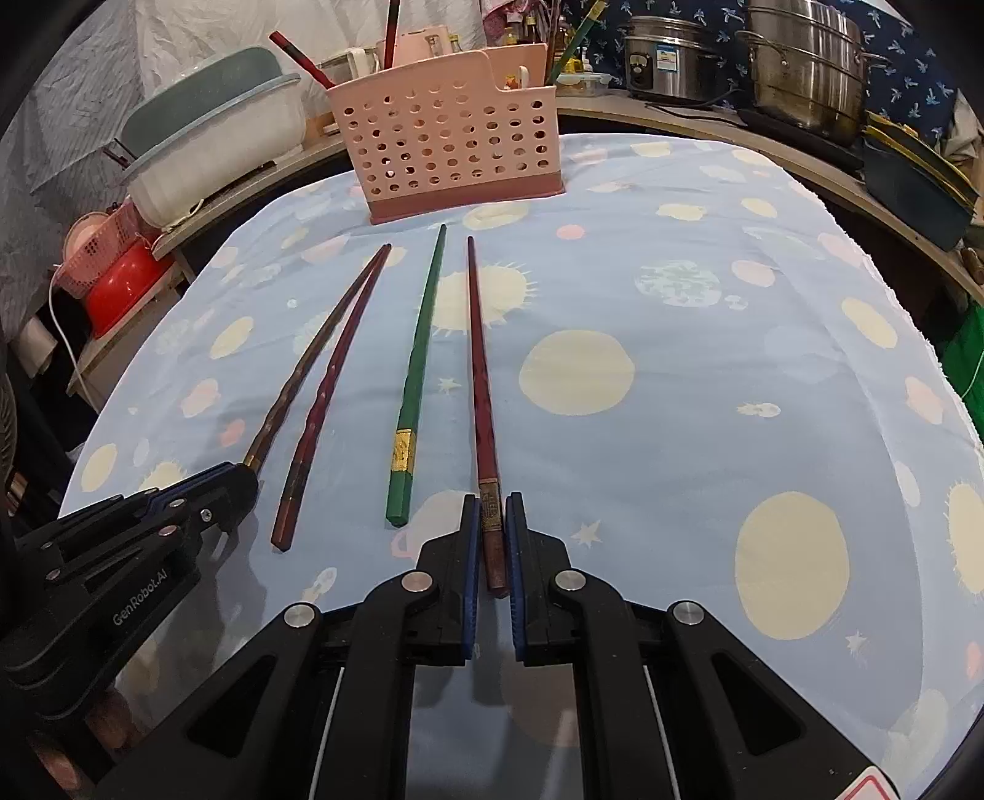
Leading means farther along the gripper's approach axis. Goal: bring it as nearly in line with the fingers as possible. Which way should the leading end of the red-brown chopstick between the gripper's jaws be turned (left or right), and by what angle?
turn it 6° right
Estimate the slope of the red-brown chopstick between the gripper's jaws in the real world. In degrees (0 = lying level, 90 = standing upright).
3°
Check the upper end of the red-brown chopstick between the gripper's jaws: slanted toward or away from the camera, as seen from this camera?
away
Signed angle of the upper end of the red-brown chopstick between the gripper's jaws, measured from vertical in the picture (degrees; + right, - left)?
-4
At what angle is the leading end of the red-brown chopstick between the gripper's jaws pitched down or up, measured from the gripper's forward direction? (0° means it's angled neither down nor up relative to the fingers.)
35° up
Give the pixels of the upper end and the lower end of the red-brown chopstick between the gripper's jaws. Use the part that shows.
(469,236) and (498,598)
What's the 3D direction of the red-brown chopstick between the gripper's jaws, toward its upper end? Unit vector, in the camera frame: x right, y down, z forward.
[-0.07, -0.74, 0.67]
